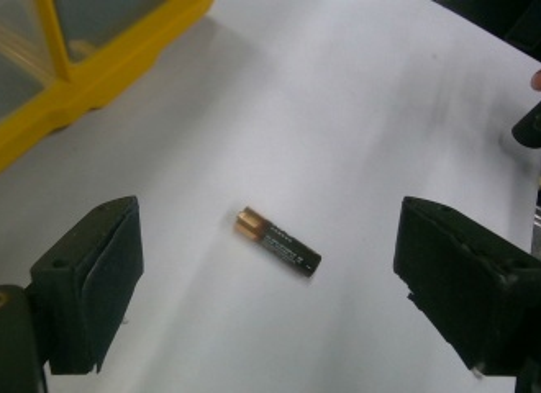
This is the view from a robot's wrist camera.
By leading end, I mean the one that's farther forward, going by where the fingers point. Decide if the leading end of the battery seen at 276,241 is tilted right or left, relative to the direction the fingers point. left
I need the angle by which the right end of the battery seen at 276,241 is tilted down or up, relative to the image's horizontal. 33 degrees down
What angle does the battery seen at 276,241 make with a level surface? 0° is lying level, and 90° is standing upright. 3 degrees
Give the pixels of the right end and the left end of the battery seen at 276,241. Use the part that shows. 317,267 and 238,215
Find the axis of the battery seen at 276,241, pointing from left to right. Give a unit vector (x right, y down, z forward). (0.84, 0.54, -0.04)
